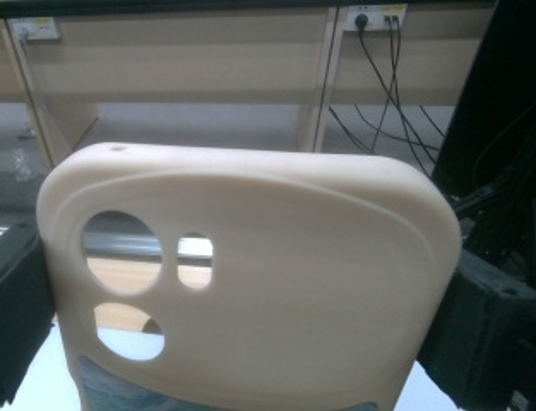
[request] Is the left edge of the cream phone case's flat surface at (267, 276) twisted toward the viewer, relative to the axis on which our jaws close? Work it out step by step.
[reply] Normal (right, down, forward): x=0.05, y=0.37, z=-0.93
Line between the fingertips: x=0.97, y=0.01, z=0.24
Result: no
